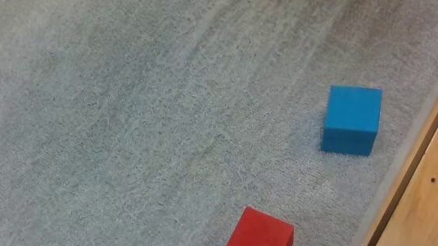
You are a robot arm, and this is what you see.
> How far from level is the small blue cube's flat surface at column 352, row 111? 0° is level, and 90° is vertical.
3°
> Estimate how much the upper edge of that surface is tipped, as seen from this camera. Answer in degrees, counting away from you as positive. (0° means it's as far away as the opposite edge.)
29
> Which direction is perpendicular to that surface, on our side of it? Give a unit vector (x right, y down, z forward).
[-0.17, -0.47, -0.87]
